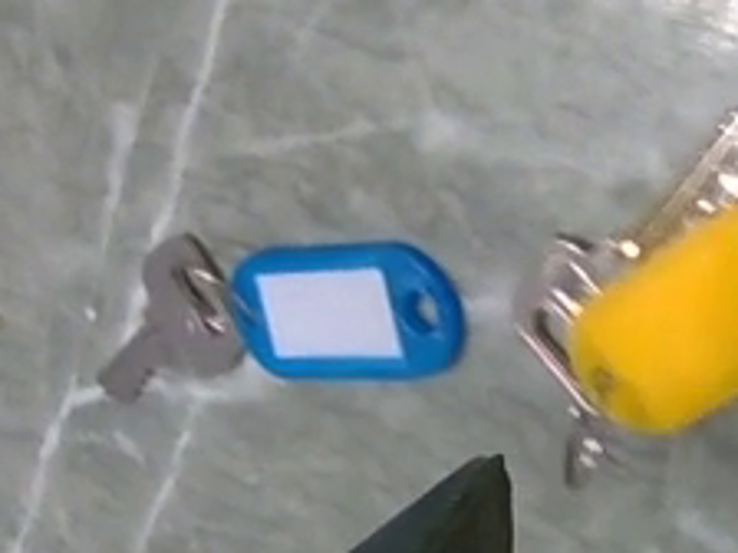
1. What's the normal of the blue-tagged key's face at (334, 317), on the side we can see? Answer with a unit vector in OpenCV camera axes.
x=-0.69, y=0.30, z=-0.66
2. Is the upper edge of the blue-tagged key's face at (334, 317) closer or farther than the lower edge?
Closer
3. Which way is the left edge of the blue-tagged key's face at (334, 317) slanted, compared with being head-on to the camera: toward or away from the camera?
Away
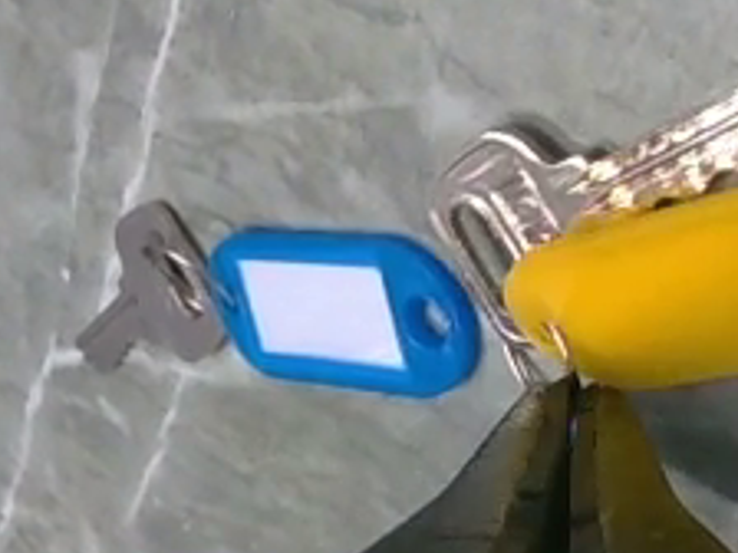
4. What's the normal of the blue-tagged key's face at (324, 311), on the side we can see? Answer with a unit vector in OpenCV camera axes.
x=-0.69, y=0.40, z=-0.60
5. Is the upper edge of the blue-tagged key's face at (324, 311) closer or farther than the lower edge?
Closer
